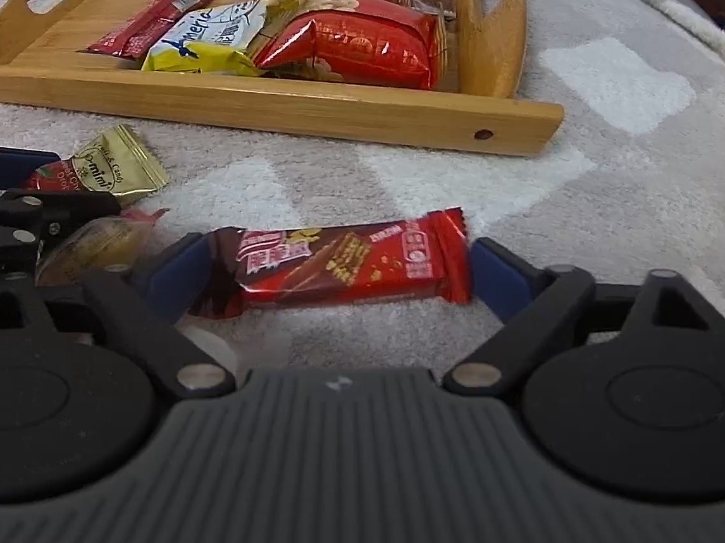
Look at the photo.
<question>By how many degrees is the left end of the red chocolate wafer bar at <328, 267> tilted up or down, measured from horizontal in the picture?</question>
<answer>Down by 4 degrees.</answer>
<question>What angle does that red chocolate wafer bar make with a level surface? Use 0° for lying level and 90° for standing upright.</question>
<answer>2 degrees.</answer>
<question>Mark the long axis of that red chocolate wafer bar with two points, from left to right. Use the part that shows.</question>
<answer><188, 272> and <468, 253></answer>
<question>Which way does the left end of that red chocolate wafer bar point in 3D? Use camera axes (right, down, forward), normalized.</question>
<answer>x=-1.00, y=0.08, z=-0.02</answer>
